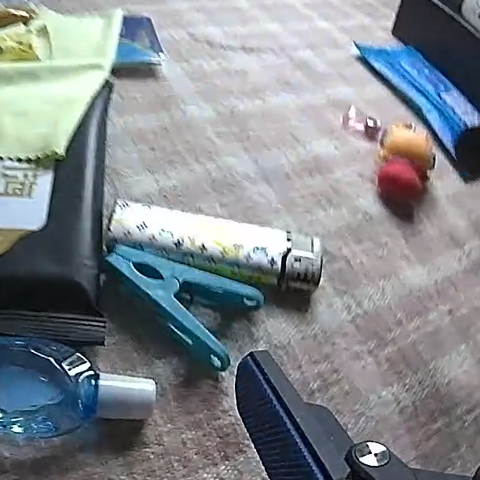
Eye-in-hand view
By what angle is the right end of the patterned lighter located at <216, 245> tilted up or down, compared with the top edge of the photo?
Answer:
down by 15°
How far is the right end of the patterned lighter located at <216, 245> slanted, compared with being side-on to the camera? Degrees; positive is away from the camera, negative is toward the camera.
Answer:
4
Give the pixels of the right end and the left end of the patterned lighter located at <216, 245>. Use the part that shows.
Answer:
<322, 273> and <109, 218>
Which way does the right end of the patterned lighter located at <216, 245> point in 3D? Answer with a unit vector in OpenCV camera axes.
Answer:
x=0.96, y=0.25, z=0.11
